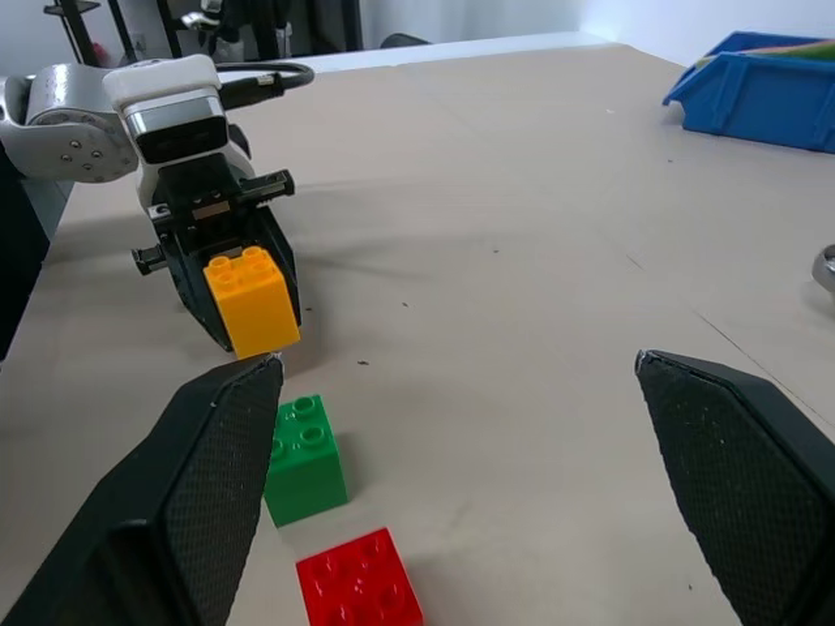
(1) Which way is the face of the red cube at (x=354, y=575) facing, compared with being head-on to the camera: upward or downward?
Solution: Up
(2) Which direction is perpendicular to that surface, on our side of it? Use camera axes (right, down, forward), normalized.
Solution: (-0.02, -0.74, -0.67)
